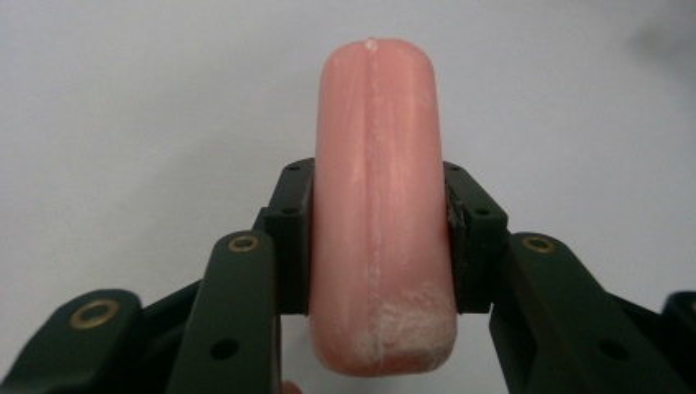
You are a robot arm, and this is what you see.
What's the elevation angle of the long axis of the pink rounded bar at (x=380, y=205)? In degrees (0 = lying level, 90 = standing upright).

2°

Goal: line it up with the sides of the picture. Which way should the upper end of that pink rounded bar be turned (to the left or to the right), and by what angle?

Turn it right by 1°

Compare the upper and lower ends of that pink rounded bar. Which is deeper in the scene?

Upper

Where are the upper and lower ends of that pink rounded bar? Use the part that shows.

(x=376, y=38) and (x=383, y=375)

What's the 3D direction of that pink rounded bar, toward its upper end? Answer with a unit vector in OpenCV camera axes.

[0.01, -0.93, 0.36]

